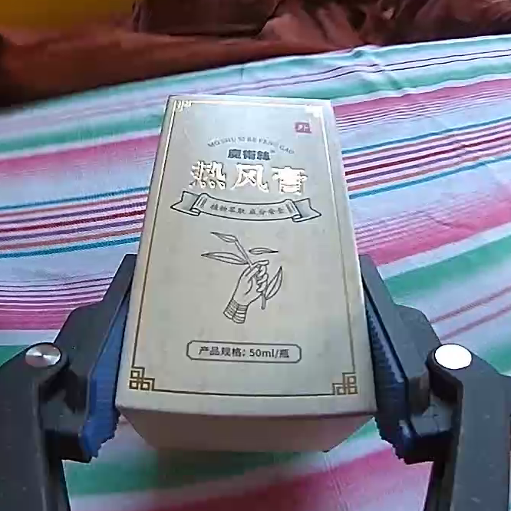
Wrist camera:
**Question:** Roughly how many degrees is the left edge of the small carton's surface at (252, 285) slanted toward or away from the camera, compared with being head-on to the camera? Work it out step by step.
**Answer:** Normal (right, down, forward): (0.07, -0.53, -0.85)
Result: toward the camera by 4°

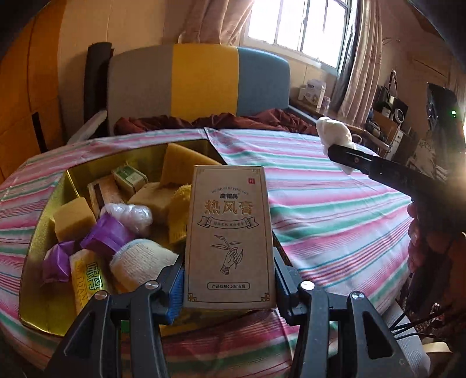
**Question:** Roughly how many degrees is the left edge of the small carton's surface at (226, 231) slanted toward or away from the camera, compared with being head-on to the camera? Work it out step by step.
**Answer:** Normal (right, down, forward): (0.04, -0.51, -0.86)
Result: toward the camera by 1°

